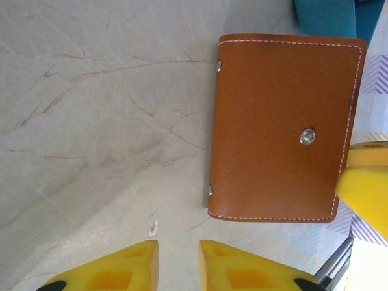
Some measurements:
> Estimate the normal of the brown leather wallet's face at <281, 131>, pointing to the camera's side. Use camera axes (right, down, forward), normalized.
[0.04, 0.19, -0.98]
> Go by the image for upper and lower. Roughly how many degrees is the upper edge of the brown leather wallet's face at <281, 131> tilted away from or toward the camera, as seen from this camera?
toward the camera by 9°
